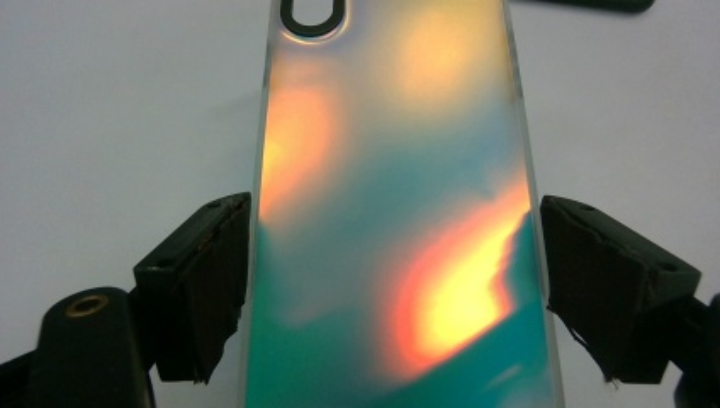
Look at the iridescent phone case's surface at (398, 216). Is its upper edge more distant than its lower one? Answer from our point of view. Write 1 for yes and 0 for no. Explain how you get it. Normal (right, down, forward): x=0.01, y=-0.28, z=-0.96
Result: 1
